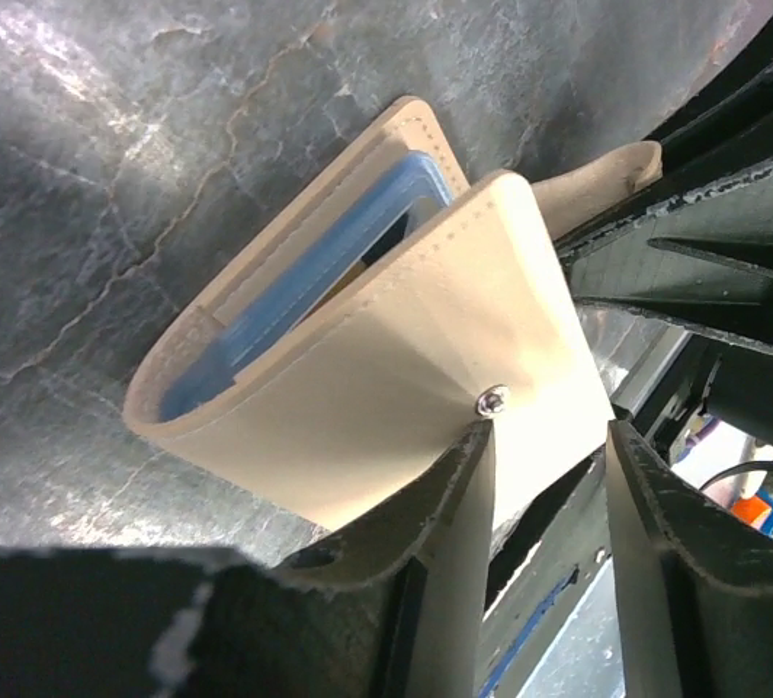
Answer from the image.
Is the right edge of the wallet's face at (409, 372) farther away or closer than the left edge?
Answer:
farther away
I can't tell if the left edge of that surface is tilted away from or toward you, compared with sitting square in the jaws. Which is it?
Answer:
toward
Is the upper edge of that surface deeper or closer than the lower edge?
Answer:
closer
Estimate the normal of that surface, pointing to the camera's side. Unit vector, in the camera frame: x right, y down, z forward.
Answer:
[0.31, 0.65, -0.70]
